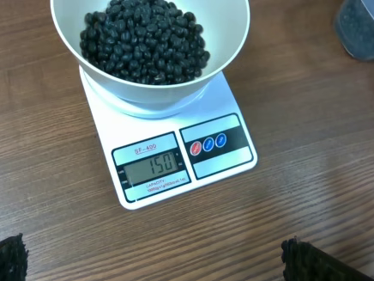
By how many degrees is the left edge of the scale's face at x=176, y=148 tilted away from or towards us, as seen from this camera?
Towards us by 11°.

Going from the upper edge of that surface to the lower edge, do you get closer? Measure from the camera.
Yes.

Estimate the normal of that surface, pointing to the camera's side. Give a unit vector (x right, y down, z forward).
[0.22, -0.24, -0.95]

